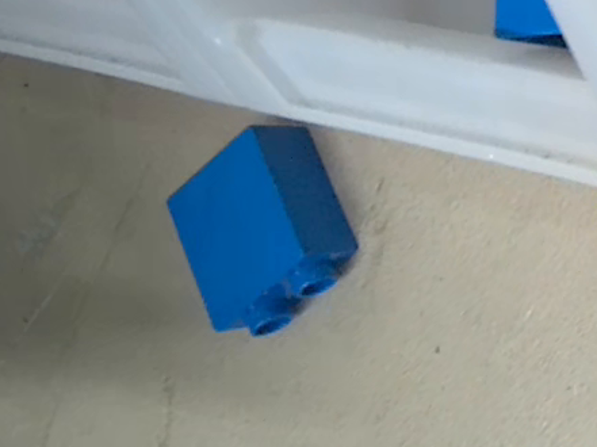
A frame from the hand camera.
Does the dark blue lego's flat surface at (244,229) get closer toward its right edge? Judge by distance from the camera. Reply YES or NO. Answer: YES
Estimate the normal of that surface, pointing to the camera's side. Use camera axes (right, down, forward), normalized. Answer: (-0.77, 0.00, -0.64)
